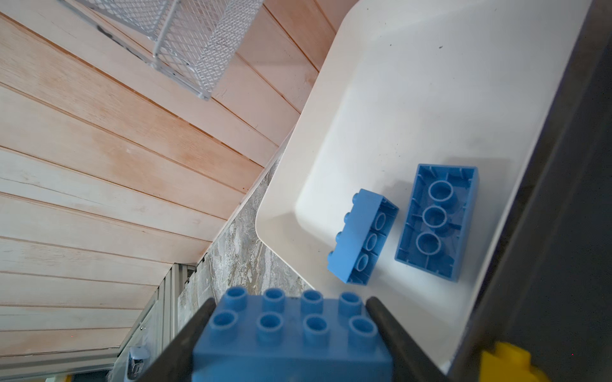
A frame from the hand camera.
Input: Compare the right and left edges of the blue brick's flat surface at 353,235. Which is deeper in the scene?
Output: The left edge
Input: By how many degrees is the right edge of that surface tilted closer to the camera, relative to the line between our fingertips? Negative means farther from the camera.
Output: 45
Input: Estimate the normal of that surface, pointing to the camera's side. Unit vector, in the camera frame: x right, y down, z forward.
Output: (-0.65, -0.32, -0.69)
